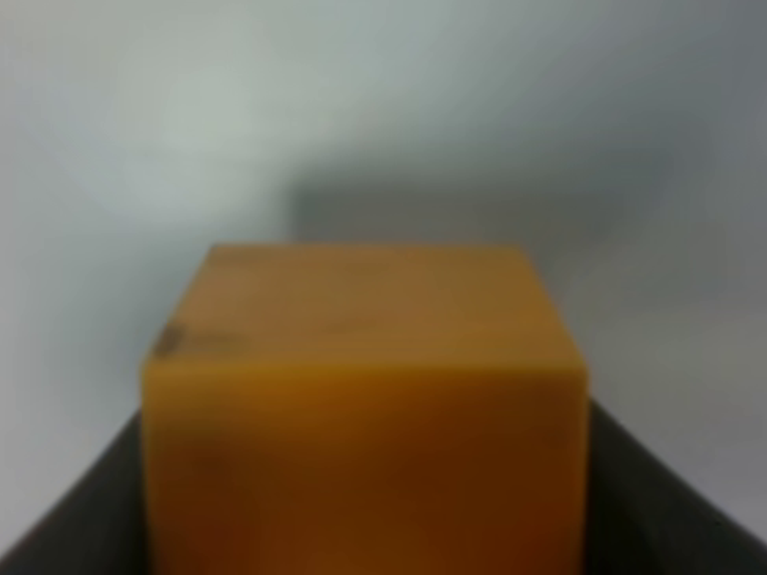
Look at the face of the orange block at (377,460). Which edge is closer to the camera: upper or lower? the upper edge
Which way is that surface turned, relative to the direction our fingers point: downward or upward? upward
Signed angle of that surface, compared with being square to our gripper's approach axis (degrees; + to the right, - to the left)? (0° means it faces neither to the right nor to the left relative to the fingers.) -3
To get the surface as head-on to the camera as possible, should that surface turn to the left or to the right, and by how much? turn it 2 deg to the left
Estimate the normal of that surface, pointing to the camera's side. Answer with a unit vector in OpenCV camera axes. (0.04, 0.29, -0.96)
